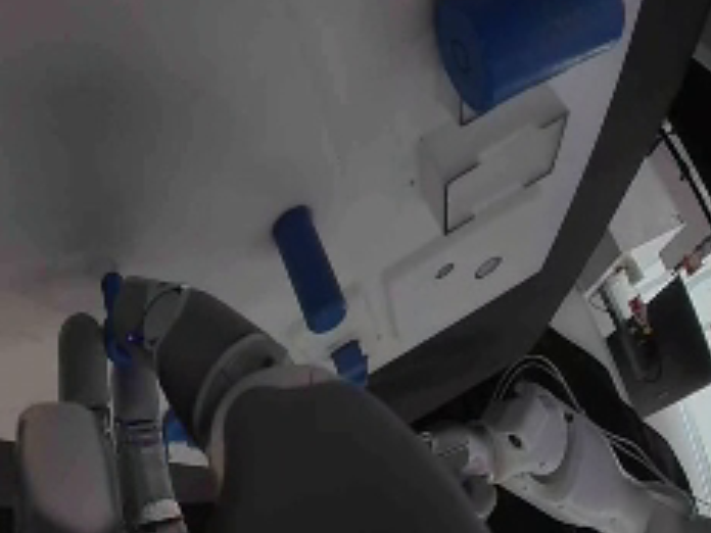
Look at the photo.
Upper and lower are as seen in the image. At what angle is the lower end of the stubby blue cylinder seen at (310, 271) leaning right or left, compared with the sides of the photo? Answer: Right by 22°.
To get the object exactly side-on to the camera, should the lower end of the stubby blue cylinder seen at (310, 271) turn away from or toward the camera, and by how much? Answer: Turn it away from the camera by 24°.
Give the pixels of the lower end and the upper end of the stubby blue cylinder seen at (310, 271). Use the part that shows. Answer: (332, 328) and (285, 214)
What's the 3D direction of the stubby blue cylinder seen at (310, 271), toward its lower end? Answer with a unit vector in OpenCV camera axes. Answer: x=0.44, y=0.82, z=-0.37
